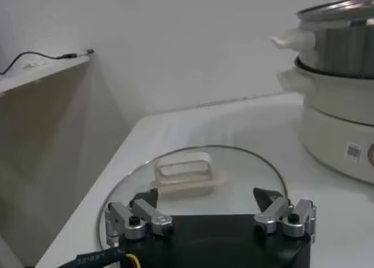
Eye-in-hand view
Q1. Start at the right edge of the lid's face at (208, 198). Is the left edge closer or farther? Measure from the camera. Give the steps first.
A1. Normal (right, down, forward): x=-0.20, y=-0.87, z=-0.46
Result: Farther

